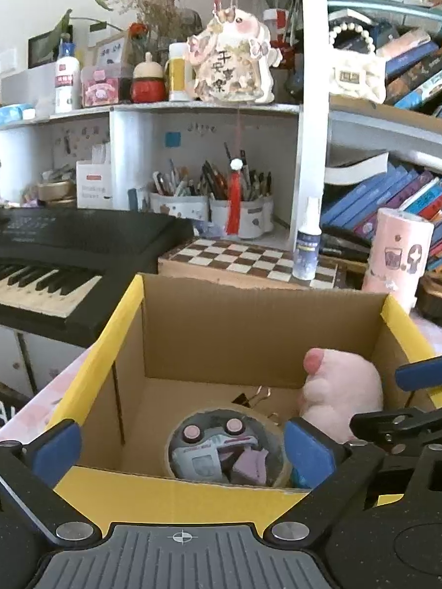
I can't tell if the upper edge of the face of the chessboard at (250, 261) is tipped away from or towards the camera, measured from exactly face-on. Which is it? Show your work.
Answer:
Normal (right, down, forward): (0.05, -0.90, -0.44)
Result: away
